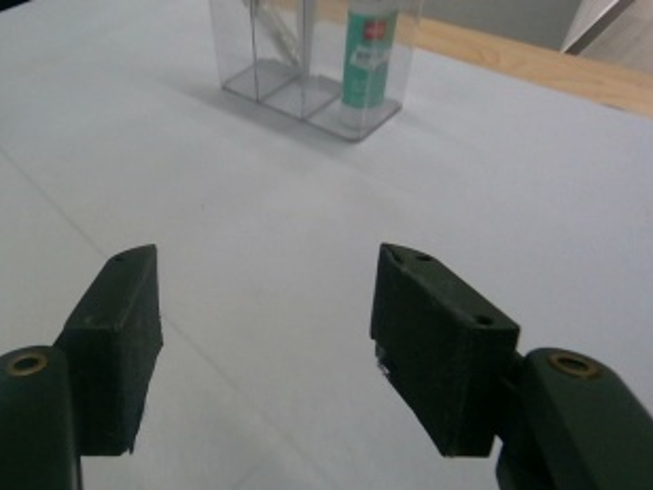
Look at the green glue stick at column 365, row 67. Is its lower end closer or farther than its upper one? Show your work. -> Ends: lower column 357, row 128; upper column 373, row 0
Axis, upper to lower (right, down, forward): x=-0.06, y=0.69, z=0.72
Result: farther
